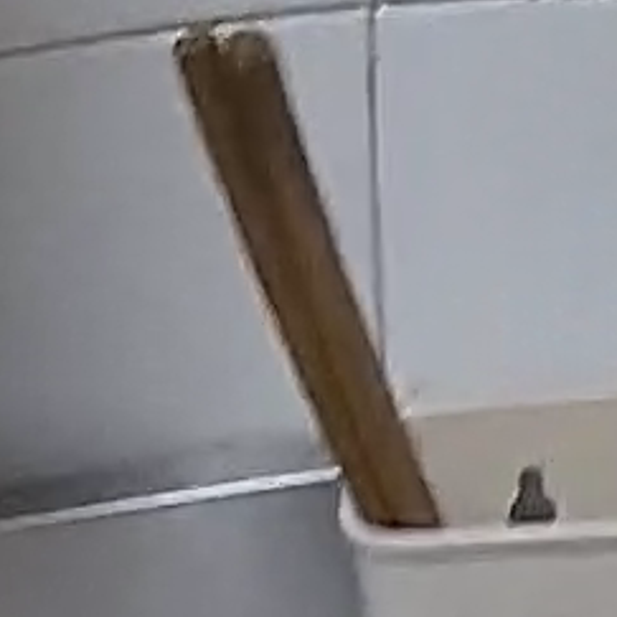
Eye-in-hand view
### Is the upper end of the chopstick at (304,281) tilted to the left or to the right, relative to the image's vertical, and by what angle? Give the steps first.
Ends: upper (213,19); lower (409,539)
Result: to the left by 21°

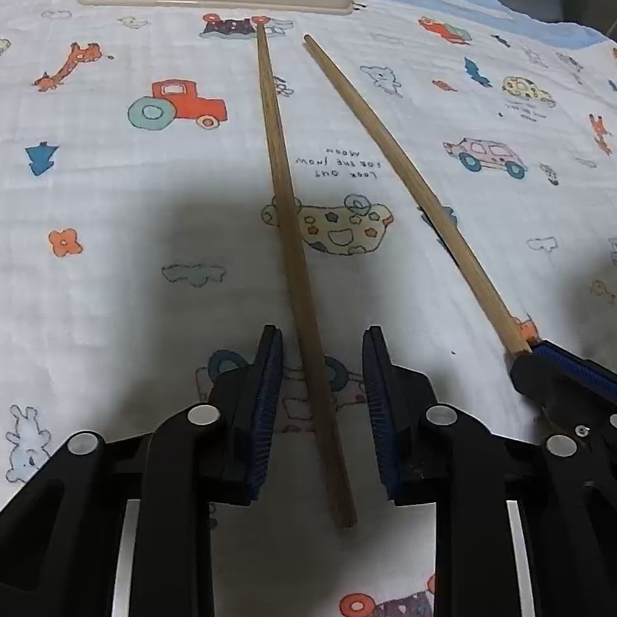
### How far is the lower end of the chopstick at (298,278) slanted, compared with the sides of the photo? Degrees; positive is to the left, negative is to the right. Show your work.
Ends: lower (346,527); upper (259,26)
Result: -10

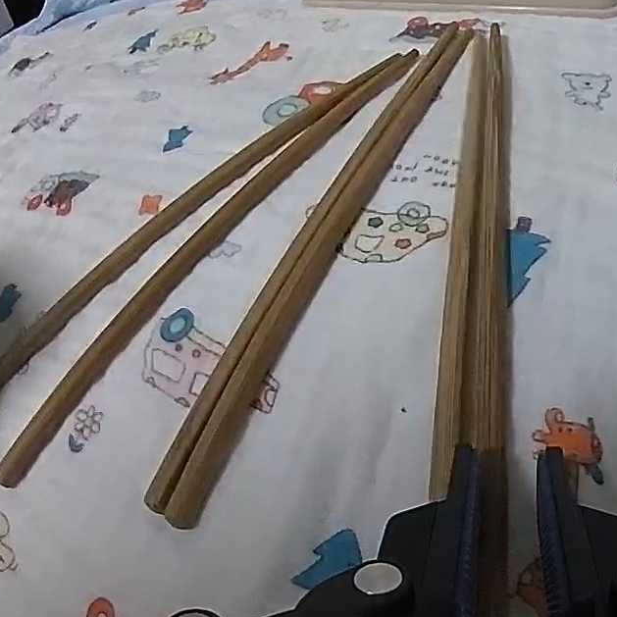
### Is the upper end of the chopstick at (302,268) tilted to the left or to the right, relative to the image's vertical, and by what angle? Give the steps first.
Ends: upper (465,30); lower (165,521)
Result: to the right by 31°

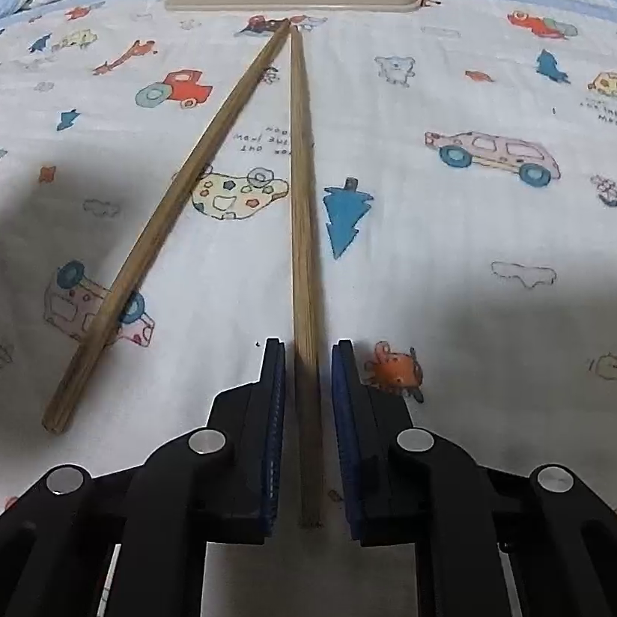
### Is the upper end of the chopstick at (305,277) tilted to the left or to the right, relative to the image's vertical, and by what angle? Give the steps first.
Ends: upper (297,26); lower (312,526)
Result: to the left by 2°

